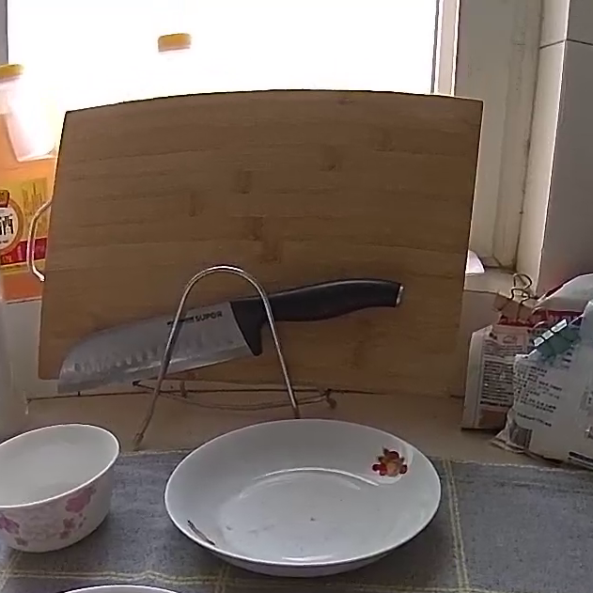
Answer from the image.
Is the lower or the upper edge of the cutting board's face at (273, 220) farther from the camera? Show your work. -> Normal (right, down, forward): [-0.20, -0.10, -0.97]
Result: upper
